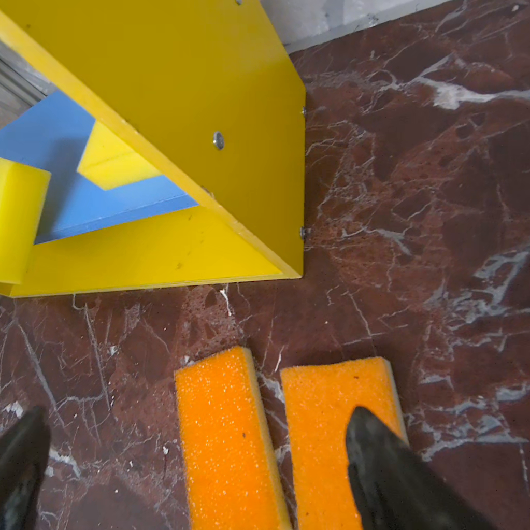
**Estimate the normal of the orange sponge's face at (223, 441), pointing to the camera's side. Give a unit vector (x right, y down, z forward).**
[-0.44, -0.34, -0.83]

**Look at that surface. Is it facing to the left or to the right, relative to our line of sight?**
to the left

